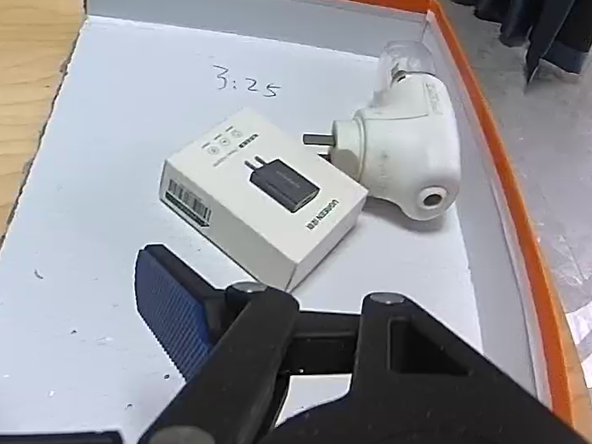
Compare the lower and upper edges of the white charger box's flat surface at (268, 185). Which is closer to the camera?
lower
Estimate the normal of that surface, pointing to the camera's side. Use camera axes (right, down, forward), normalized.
[0.24, -0.63, -0.74]
